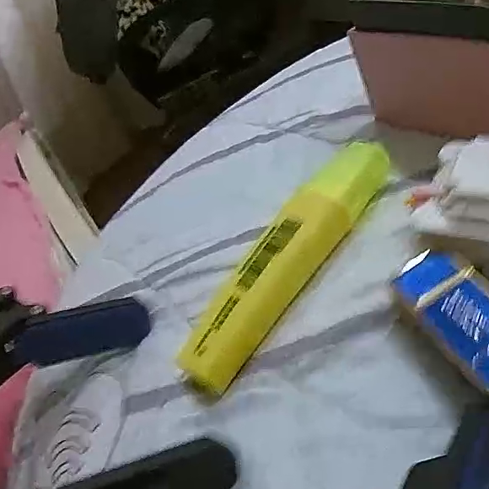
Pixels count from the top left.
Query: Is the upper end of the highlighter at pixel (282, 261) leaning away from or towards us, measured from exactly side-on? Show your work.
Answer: Ends: upper (380, 145); lower (195, 384)
Axis, lower to upper (right, down, forward): (0.64, -0.73, 0.25)
Result: Away from us
